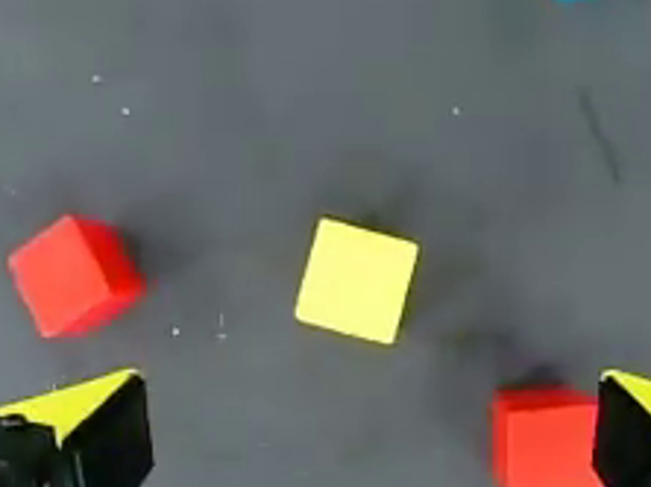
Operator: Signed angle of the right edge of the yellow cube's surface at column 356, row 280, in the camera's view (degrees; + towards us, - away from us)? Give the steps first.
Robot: Normal (right, down, forward): x=-0.09, y=-0.07, z=-0.99
Result: 2
